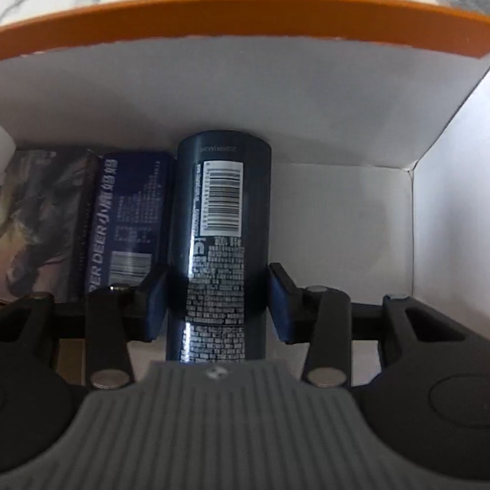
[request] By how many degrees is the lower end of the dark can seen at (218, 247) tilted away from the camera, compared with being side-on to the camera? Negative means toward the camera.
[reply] -11
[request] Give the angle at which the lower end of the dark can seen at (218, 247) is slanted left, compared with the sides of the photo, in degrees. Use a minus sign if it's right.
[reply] 3
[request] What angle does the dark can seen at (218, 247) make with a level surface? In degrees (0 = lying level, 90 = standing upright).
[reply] 2 deg
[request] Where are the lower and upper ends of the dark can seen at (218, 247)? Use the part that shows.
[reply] (213, 363) and (224, 130)
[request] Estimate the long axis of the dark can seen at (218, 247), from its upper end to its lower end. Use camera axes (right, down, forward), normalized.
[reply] (-0.03, 0.98, -0.19)
